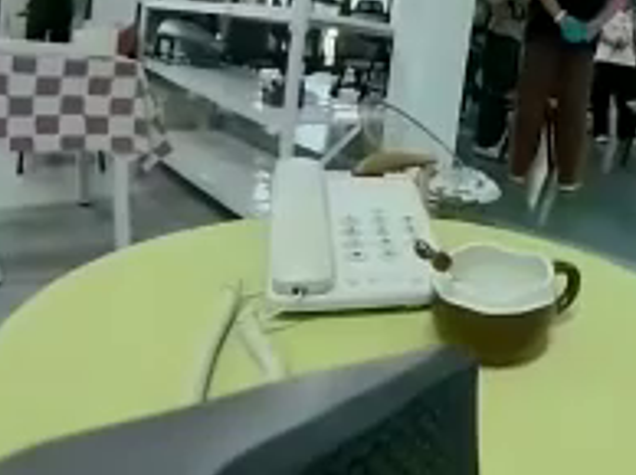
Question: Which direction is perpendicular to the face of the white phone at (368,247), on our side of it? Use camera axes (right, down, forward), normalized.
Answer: x=0.06, y=-0.80, z=-0.60

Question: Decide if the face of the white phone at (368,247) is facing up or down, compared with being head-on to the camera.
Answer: up

